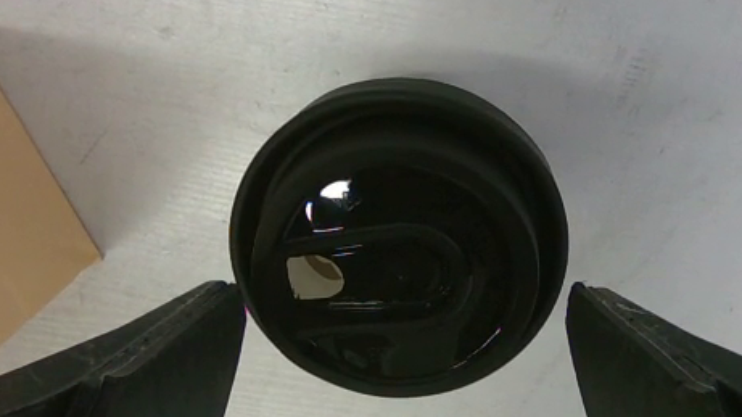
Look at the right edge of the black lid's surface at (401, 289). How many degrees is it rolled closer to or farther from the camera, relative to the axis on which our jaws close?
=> closer to the camera by 2°
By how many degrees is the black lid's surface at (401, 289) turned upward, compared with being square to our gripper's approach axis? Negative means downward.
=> 34
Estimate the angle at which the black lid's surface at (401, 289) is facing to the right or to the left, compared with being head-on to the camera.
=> to the left by 3°
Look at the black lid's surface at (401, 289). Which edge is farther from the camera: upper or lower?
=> the lower edge
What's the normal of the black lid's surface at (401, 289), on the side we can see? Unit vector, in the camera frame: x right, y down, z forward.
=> x=-0.09, y=0.31, z=-0.95
